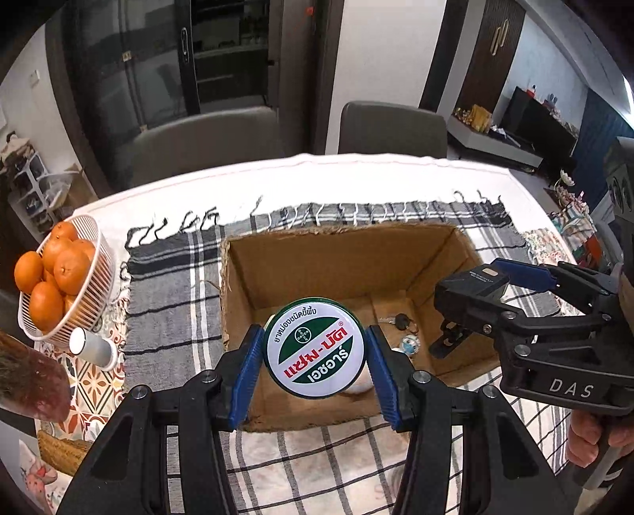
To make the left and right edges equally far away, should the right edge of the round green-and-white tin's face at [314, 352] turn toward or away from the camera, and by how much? Turn it toward the camera by 1°.
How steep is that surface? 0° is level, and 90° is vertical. 21°.
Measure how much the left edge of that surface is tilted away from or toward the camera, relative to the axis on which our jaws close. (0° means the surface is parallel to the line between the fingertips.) 0°.
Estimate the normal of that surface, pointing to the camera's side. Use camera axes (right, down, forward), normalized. x=0.03, y=-0.25, z=-0.97
